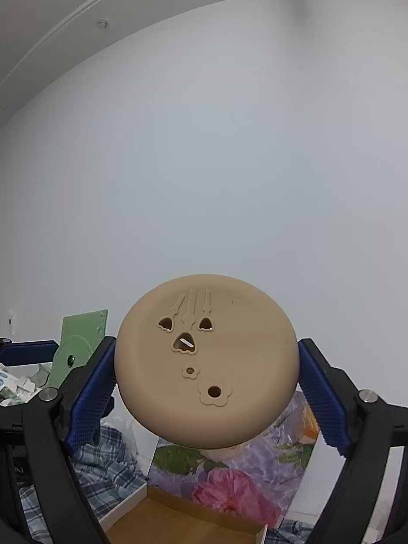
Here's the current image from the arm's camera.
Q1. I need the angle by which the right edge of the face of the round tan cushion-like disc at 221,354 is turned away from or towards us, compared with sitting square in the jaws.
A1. 0 degrees

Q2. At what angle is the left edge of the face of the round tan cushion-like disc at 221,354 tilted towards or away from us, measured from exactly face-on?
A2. 4 degrees towards

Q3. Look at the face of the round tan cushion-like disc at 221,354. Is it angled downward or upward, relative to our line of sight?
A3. up

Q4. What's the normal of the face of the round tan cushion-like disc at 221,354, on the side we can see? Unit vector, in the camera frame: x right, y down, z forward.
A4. (0.01, -0.62, -0.78)

